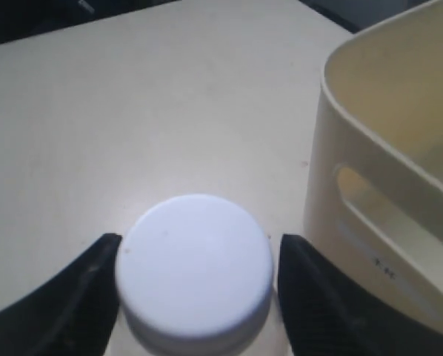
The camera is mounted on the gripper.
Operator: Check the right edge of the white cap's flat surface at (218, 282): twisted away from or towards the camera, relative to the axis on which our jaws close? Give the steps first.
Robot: Normal (right, down, forward): (-0.08, -0.58, -0.81)
Line between the fingertips: (1.00, 0.02, 0.07)
Result: Towards the camera
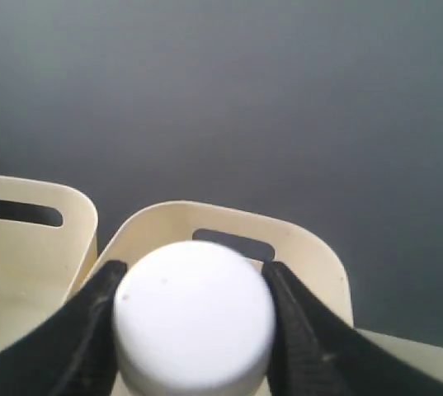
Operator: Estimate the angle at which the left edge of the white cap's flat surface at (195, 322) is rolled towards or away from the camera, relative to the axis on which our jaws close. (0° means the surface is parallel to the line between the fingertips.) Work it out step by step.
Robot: Normal (right, down, forward): (0.12, -0.69, -0.71)
Line between the fingertips: (1.00, 0.02, 0.08)
Result: Towards the camera by 3°
